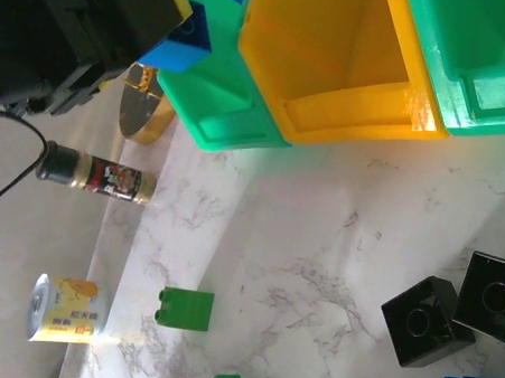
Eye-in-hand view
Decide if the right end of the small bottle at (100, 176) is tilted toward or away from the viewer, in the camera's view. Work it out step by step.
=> Ends: right (154, 191); left (39, 159)
Axis, left to right (right, down, forward): (0.84, 0.28, 0.47)
Result: away from the viewer
